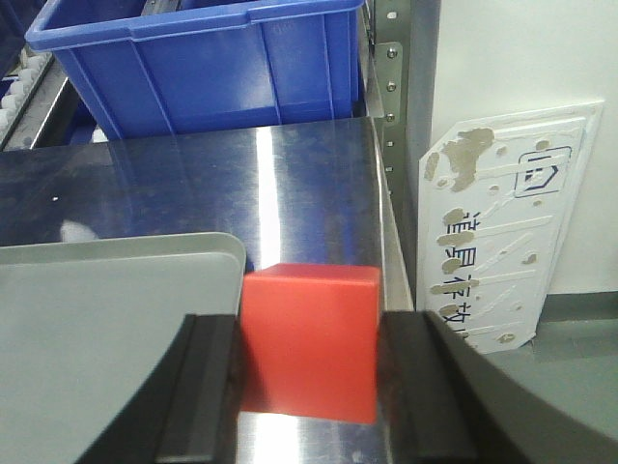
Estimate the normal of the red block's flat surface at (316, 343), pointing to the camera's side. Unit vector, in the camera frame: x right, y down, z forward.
[-0.15, 0.11, -0.98]
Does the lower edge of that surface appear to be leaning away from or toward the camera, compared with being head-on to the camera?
away
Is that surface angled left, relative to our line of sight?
yes
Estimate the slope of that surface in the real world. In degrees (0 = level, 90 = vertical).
54°
